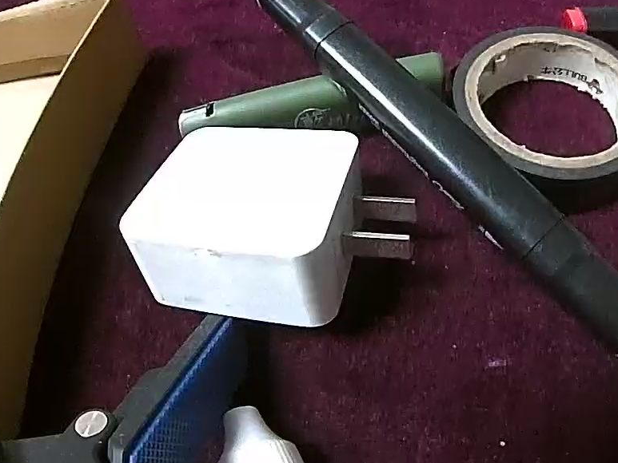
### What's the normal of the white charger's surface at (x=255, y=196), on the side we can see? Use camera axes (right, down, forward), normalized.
[-0.13, -0.70, -0.71]

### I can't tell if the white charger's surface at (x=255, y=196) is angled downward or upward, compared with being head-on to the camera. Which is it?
Up

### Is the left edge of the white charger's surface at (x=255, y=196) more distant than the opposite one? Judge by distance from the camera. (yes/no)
Yes

